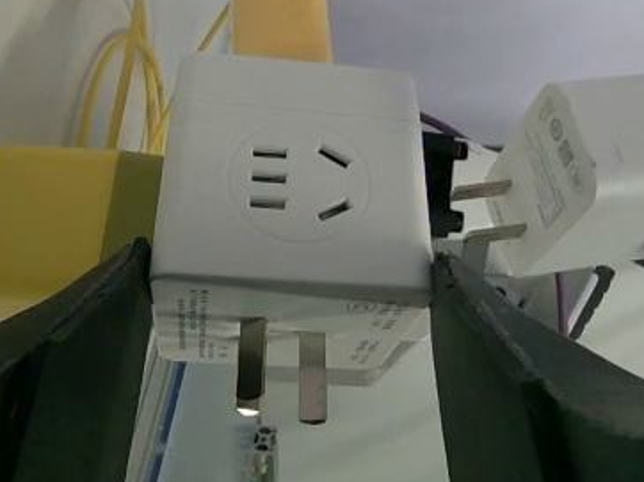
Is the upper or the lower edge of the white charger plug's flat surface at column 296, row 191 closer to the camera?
lower
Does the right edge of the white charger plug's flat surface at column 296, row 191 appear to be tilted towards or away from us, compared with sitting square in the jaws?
away
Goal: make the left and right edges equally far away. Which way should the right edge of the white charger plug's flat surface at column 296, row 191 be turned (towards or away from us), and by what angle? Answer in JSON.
{"turn": "towards", "degrees": 8}
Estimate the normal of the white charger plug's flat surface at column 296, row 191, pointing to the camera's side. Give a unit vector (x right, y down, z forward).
[0.15, -0.43, -0.89]
